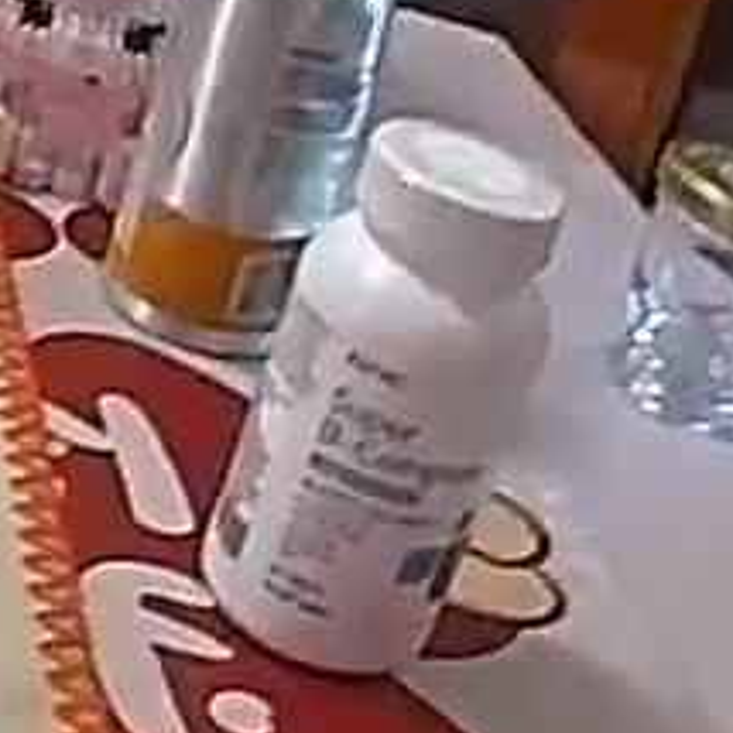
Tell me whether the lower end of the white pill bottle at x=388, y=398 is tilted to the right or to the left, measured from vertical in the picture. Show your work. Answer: Ends: lower x=295, y=660; upper x=472, y=134
Result: left
